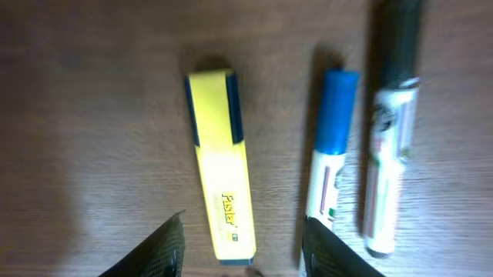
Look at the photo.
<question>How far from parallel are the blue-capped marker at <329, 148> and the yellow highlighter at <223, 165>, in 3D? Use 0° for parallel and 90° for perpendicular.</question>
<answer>4 degrees.</answer>
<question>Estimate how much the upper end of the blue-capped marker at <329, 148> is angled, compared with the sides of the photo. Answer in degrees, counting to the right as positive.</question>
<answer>8</answer>
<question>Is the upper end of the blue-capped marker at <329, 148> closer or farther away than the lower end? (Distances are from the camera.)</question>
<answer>Closer.</answer>
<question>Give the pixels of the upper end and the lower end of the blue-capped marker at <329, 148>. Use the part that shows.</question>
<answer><340, 70> and <318, 226></answer>
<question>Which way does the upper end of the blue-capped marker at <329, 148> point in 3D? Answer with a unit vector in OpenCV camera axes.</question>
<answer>[0.00, -0.93, -0.38]</answer>
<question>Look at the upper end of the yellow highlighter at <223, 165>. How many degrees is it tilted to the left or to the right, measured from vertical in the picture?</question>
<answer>6 degrees to the left.</answer>
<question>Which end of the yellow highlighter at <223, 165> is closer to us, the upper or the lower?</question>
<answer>The upper end.</answer>
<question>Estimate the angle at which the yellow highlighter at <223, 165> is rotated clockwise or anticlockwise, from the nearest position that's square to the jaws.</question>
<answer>4 degrees anticlockwise.</answer>
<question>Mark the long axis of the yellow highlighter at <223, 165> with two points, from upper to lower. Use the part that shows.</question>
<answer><212, 71> and <234, 267></answer>
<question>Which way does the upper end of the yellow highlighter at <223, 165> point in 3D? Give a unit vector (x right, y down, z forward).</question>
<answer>[-0.06, -0.92, -0.40]</answer>
